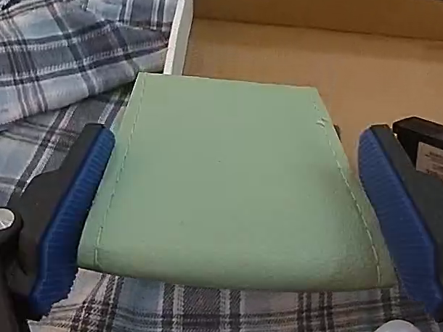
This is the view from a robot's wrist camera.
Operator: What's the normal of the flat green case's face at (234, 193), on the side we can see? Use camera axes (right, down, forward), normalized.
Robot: x=0.14, y=-0.76, z=-0.64
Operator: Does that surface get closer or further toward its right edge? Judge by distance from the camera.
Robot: Further.
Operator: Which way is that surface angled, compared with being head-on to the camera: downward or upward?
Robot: Upward.
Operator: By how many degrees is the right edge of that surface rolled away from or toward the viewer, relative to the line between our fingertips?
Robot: 8° away from the viewer.
